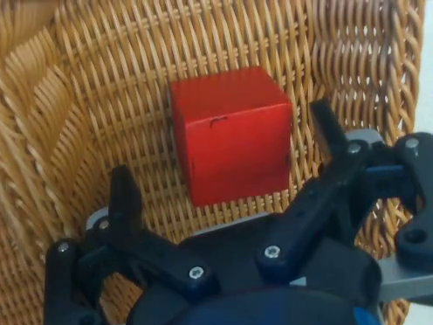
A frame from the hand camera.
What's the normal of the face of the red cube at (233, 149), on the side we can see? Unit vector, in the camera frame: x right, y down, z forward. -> x=0.20, y=0.49, z=-0.85
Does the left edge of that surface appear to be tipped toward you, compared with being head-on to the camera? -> Yep
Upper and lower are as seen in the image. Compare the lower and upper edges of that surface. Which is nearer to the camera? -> Upper
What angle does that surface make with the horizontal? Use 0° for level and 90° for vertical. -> 1°
